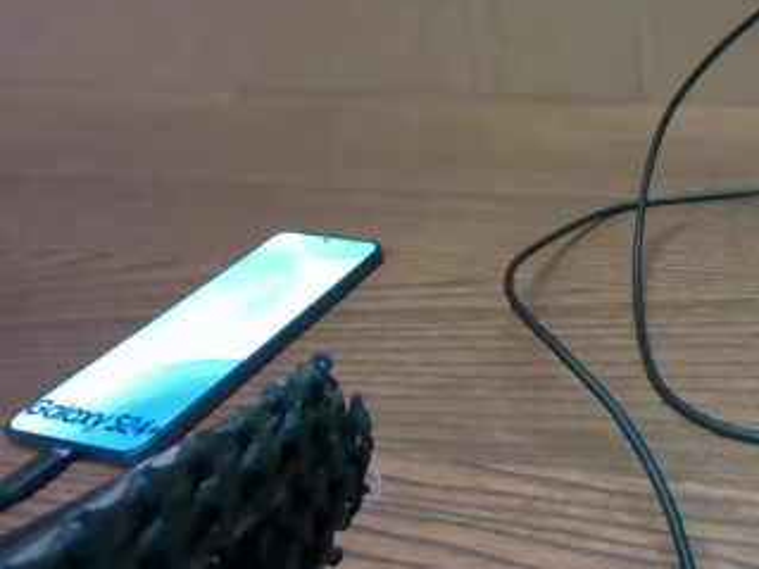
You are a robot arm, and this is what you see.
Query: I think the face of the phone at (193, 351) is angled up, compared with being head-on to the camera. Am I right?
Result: Yes
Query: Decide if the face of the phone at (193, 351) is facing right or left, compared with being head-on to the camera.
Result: Left
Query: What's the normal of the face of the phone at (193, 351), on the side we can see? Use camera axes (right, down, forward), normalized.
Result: (-0.25, -0.81, -0.53)
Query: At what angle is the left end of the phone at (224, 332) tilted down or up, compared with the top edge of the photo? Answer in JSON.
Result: {"direction": "down", "degrees": 37}
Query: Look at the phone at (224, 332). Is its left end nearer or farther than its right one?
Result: Nearer
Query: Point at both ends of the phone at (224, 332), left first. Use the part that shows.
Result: (45, 467) and (363, 226)
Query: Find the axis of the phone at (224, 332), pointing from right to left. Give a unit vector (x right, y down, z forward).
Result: (-0.59, 0.56, -0.58)
